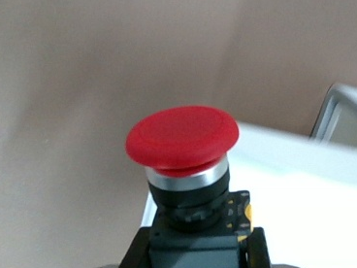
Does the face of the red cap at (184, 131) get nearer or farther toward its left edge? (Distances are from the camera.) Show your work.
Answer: Normal (right, down, forward): [-0.14, -0.83, -0.53]
Result: farther
